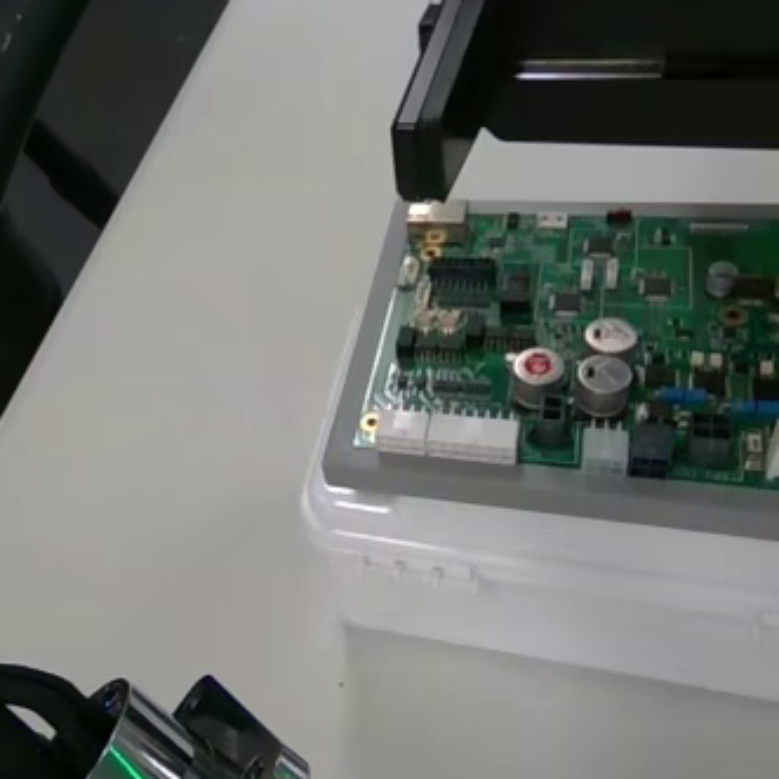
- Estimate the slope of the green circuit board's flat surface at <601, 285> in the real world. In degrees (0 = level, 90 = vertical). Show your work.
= Normal (right, down, forward): x=-0.13, y=-0.65, z=-0.75
Up: x=-0.09, y=-0.66, z=-0.75
Result: 2 degrees
